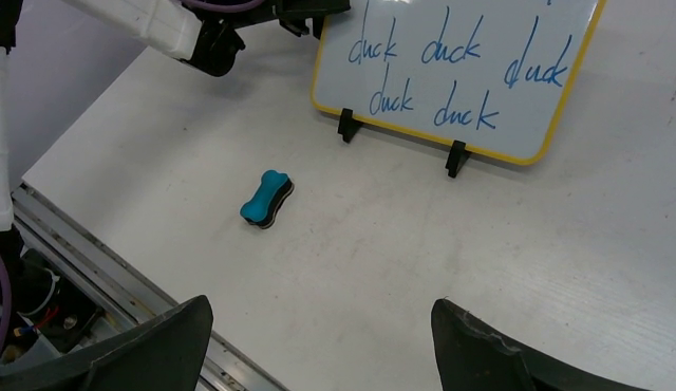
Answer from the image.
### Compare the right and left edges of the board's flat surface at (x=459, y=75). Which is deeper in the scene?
The left edge.

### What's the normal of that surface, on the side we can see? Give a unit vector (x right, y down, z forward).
(-0.56, 0.03, -0.83)

